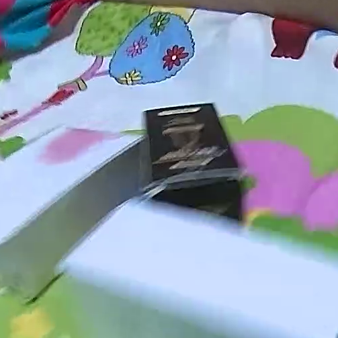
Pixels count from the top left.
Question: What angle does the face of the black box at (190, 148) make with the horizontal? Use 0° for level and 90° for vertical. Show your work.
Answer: Normal (right, down, forward): [-0.08, -0.87, -0.48]
Up: [-0.12, -0.87, -0.49]
Result: 2°

